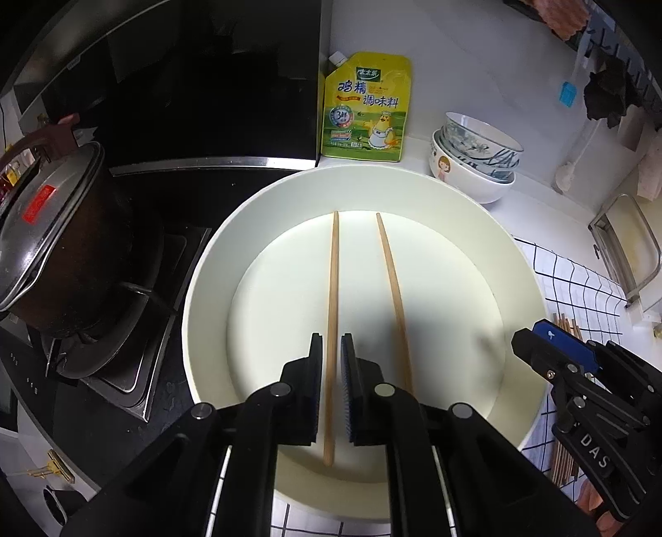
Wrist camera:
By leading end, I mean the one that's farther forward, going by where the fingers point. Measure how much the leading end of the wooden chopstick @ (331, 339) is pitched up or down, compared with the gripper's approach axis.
Up by 45°.
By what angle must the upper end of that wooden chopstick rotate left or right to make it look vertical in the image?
Turn it left by 2°.
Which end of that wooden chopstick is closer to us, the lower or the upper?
The lower end.
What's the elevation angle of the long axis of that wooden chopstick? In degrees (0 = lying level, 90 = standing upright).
1°.
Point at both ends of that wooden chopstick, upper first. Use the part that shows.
(336, 211) and (327, 466)
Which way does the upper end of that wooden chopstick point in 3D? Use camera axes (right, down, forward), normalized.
x=0.03, y=-0.85, z=0.53
